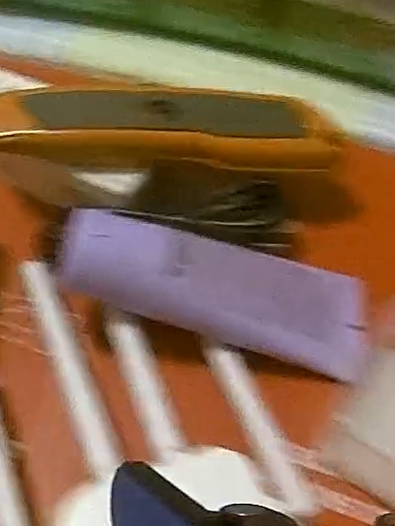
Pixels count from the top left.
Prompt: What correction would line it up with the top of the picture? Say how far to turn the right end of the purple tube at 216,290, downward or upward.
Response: Turn it up by 17 degrees

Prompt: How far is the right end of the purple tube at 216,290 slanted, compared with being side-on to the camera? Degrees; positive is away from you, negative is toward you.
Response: 23

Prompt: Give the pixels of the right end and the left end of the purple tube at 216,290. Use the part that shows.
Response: 370,340 and 59,244

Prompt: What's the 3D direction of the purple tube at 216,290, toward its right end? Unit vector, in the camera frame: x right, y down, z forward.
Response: (0.90, 0.28, 0.33)

